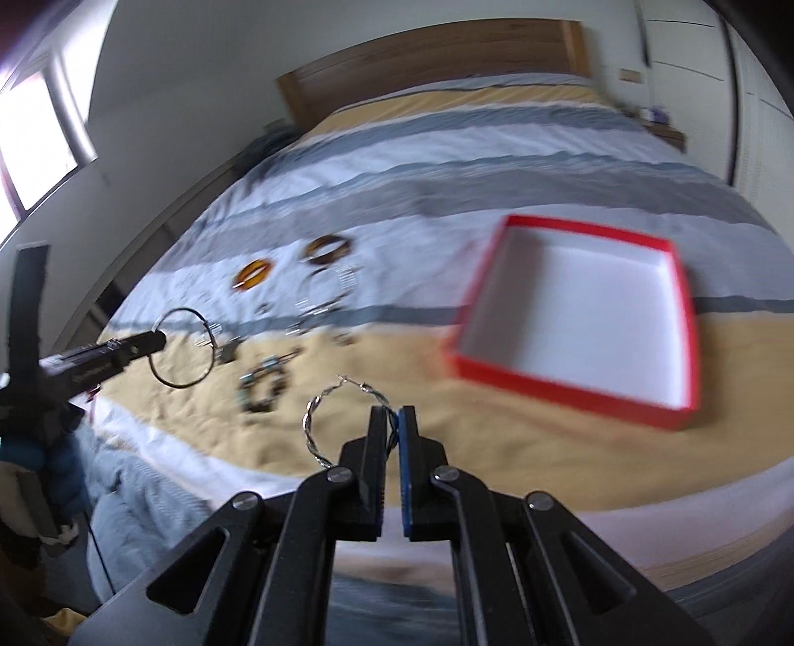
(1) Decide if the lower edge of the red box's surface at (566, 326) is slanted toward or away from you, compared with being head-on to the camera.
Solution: toward
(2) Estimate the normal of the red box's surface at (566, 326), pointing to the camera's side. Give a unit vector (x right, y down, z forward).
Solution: [-0.30, -0.62, -0.72]
